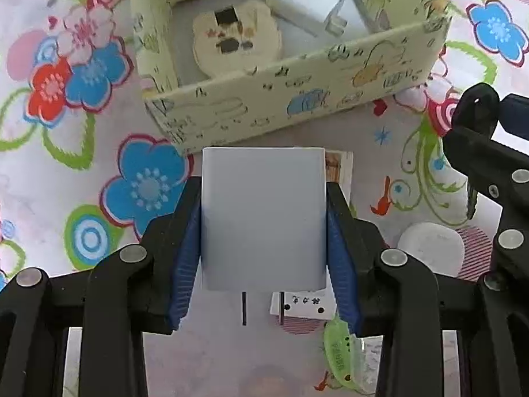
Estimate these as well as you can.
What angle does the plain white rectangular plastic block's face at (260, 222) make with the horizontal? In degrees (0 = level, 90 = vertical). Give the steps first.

Normal (right, down, forward): x=0.03, y=0.00, z=-1.00
Up: x=-0.02, y=-0.15, z=-0.99
Result: 9°

